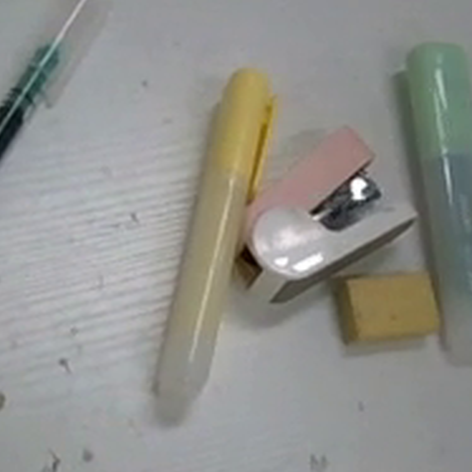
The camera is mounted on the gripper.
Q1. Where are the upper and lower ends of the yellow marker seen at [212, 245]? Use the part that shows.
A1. [254, 71] and [173, 410]

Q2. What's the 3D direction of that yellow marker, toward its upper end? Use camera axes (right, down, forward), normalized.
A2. x=0.21, y=-0.89, z=0.40

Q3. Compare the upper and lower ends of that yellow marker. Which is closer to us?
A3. Lower

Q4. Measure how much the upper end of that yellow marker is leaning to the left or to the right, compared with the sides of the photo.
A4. 13° right

